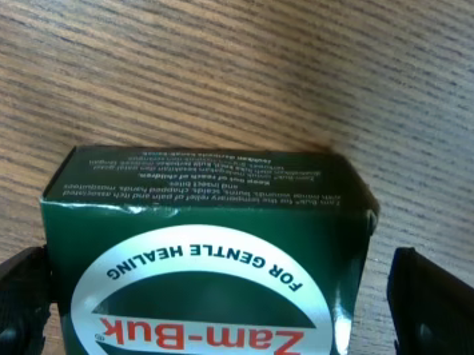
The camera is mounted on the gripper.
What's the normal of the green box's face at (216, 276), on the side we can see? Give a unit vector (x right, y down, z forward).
[0.00, 0.45, -0.89]
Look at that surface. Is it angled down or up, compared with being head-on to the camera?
Down.
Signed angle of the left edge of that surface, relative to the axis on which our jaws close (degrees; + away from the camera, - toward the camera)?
2
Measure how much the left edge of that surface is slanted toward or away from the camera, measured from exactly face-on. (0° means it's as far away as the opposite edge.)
3 deg away.
